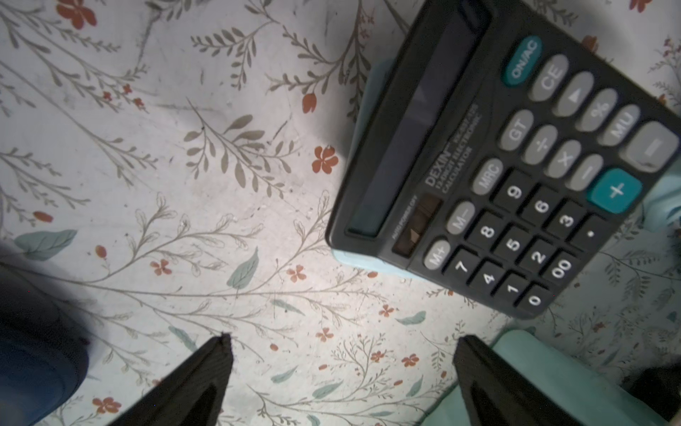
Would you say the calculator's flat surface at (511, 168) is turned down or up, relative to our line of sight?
down
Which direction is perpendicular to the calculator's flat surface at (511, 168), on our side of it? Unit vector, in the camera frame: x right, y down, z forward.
[0.05, 0.37, -0.93]
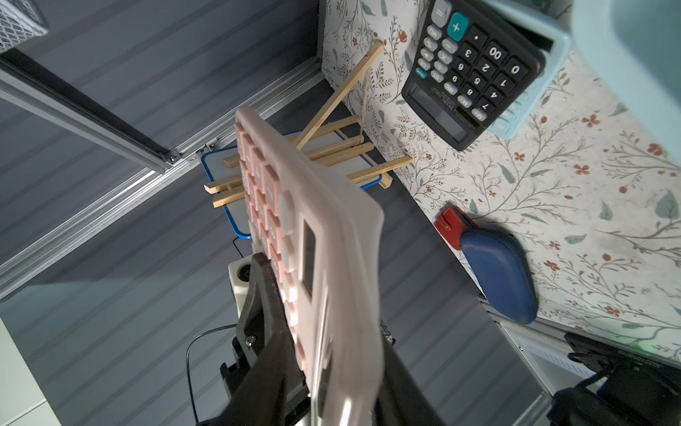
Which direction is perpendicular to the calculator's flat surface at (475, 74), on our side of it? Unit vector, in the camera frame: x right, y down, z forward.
[-0.78, 0.63, -0.06]
